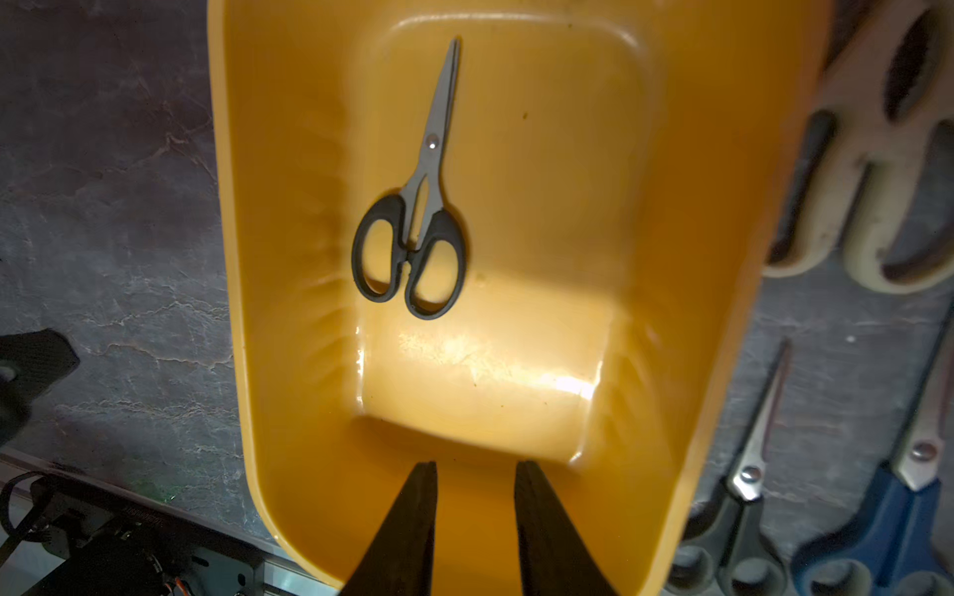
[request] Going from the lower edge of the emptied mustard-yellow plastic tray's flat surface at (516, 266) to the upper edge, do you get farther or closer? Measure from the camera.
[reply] Closer
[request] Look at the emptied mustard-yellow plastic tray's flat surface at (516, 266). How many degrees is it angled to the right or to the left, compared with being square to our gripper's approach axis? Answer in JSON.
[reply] {"direction": "left", "degrees": 9}
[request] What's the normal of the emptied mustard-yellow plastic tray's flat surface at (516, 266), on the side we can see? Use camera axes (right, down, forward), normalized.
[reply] [-0.15, 0.25, -0.96]
